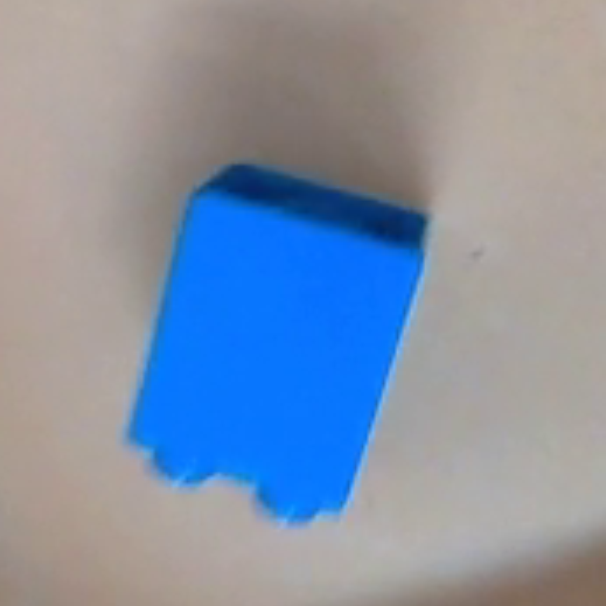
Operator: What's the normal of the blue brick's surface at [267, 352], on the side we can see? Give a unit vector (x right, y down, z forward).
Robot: [-0.12, 0.23, -0.97]
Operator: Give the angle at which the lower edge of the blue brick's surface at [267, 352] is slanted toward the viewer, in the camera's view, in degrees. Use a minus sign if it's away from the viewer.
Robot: -15
